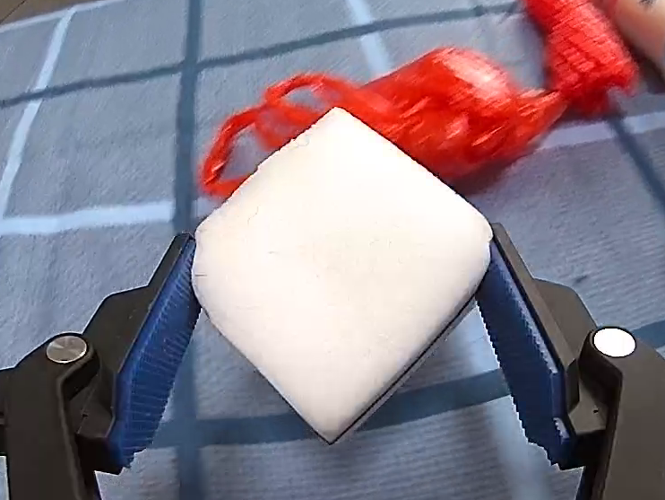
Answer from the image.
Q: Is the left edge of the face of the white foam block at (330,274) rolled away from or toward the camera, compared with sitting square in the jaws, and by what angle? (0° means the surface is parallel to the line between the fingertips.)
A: away by 6°
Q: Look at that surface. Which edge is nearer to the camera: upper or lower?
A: lower
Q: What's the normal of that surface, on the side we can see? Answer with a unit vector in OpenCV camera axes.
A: (-0.10, -0.41, -0.91)
